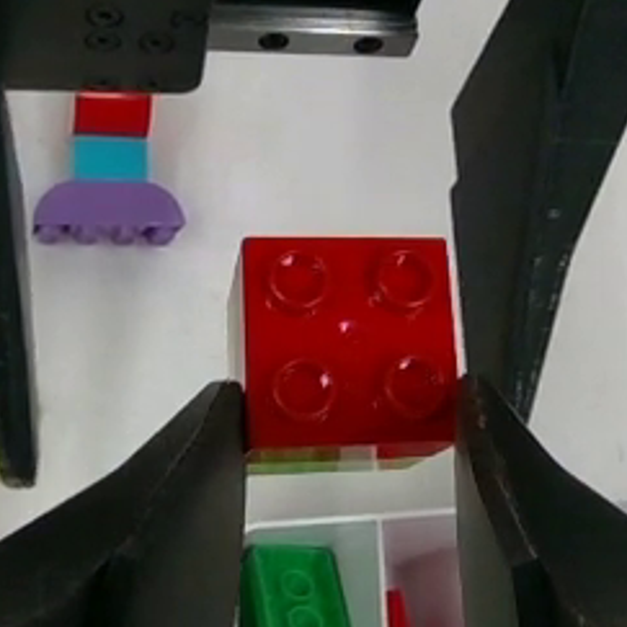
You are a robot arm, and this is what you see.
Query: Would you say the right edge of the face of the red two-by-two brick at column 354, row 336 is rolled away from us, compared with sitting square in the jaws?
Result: Yes
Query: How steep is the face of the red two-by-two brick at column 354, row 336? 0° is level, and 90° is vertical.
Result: 11°
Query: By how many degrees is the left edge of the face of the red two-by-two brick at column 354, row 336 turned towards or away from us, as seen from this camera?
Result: 9° towards us
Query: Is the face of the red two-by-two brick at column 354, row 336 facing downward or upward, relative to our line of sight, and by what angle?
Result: 15° upward
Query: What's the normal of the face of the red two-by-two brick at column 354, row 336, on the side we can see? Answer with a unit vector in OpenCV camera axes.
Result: (0.11, -0.28, -0.95)
